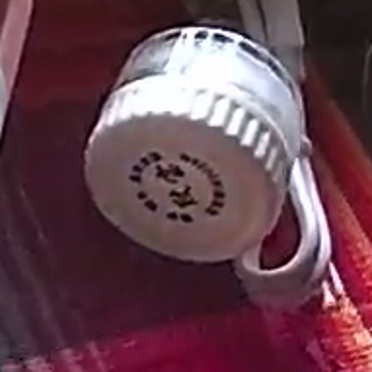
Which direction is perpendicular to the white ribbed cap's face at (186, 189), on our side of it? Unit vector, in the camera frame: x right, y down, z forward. (-0.24, 0.64, -0.73)
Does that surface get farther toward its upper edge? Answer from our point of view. no
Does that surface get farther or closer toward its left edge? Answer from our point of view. farther
